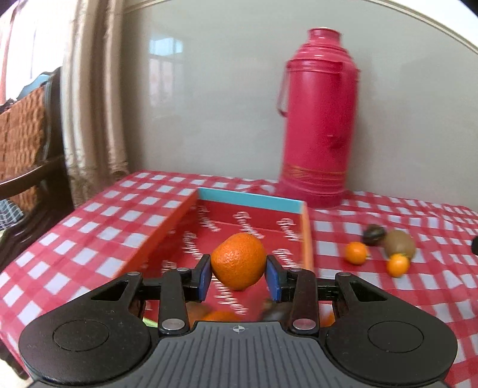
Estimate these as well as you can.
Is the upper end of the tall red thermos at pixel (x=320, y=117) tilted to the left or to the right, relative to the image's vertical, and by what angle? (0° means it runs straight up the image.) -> 5° right
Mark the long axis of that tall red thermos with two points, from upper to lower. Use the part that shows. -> (x=324, y=27) and (x=307, y=207)
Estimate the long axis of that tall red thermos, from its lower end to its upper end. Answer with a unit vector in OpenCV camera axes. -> [0.03, -0.91, -0.42]
